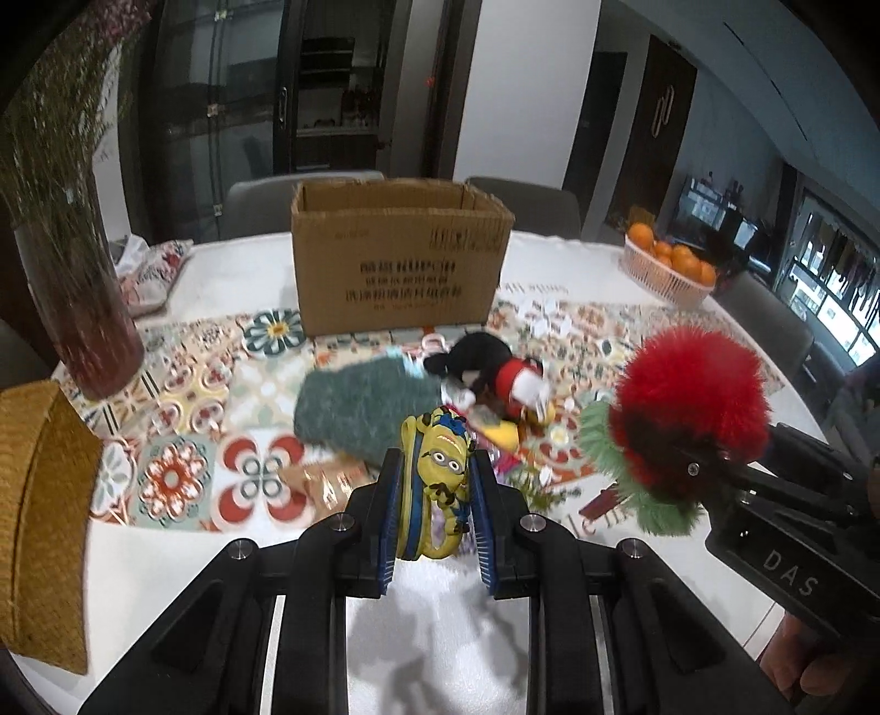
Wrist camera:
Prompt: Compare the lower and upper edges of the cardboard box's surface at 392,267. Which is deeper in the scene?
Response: lower

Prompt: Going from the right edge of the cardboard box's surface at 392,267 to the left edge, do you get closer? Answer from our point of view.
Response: yes

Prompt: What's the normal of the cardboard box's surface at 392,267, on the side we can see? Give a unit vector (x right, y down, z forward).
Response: [0.27, 0.68, -0.68]

